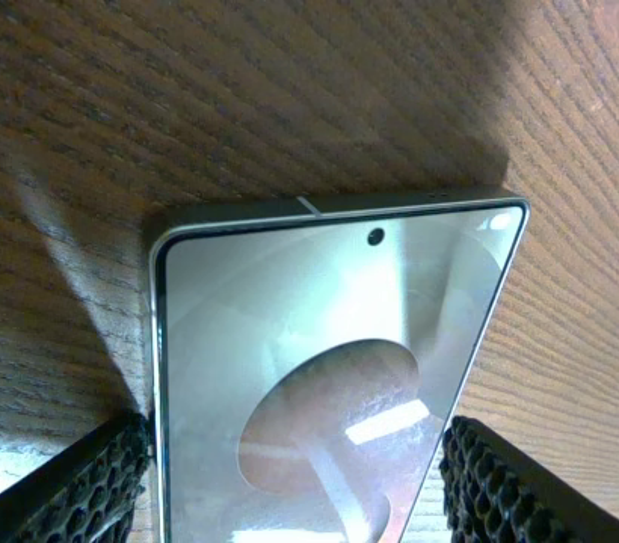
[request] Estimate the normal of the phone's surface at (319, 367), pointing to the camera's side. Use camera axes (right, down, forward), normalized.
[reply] (0.43, 0.49, -0.76)
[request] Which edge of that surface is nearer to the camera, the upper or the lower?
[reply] The upper edge.
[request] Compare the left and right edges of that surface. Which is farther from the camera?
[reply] The right edge.
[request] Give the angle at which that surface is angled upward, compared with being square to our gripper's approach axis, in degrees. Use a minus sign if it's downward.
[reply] -6
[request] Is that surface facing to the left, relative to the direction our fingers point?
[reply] No.
